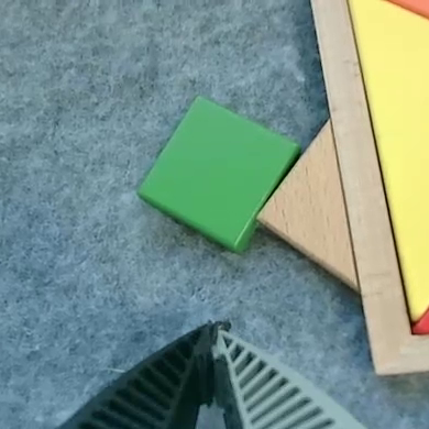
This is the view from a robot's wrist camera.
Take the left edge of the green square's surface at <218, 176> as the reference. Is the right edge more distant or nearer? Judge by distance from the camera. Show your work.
Normal (right, down, forward): (-0.25, -0.25, -0.93)
Result: Nearer
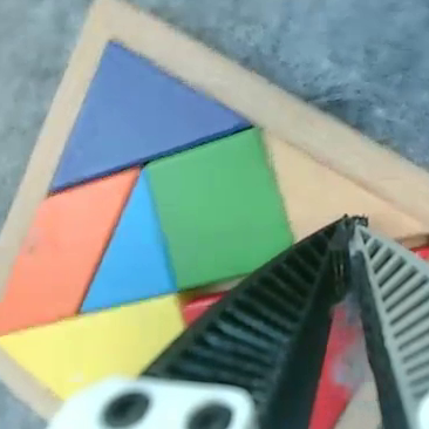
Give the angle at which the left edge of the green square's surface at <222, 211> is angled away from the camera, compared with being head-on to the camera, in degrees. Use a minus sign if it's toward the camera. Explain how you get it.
Normal (right, down, forward): (-0.54, 0.12, -0.83)
Result: 32
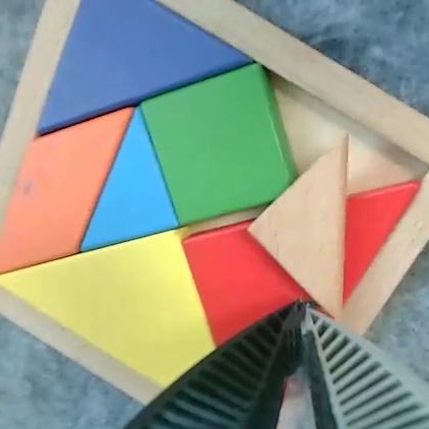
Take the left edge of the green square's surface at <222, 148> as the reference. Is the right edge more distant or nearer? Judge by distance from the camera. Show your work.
Normal (right, down, forward): (-0.40, 0.18, -0.90)
Result: Nearer
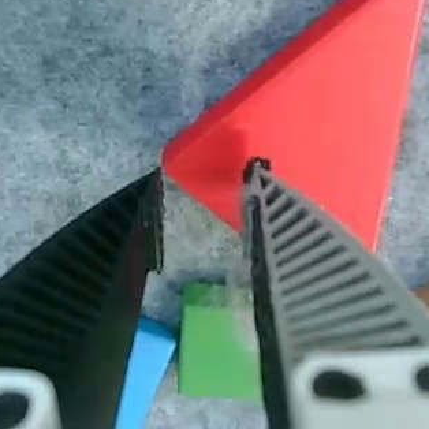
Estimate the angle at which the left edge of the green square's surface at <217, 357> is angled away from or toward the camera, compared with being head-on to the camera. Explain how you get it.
Normal (right, down, forward): (0.00, 0.64, -0.77)
Result: 0°
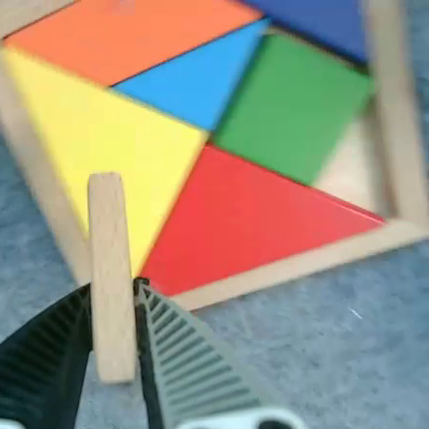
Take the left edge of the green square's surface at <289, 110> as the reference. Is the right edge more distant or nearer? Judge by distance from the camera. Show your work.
Normal (right, down, forward): (0.13, 0.34, -0.93)
Result: More distant
